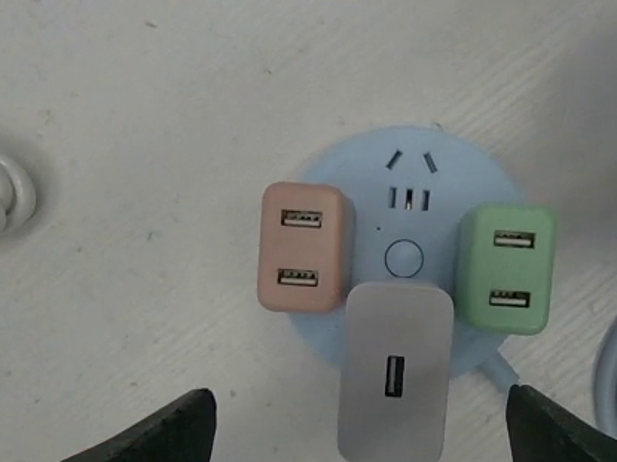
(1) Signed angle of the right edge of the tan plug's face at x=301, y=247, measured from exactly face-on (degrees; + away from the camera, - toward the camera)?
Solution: -9
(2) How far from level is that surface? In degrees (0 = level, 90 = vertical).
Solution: 1 deg.
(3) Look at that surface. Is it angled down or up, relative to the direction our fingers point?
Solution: Up.
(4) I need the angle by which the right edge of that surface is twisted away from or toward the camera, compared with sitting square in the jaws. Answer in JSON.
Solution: {"direction": "toward", "degrees": 1}
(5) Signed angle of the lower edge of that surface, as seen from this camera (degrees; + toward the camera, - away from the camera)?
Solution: 2
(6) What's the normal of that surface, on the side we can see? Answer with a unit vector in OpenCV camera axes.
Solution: x=-0.15, y=-0.06, z=-0.99
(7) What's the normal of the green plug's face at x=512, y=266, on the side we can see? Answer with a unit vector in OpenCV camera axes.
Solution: x=-0.18, y=-0.05, z=-0.98
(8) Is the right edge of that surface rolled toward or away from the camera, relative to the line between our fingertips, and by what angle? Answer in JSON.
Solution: {"direction": "toward", "degrees": 3}
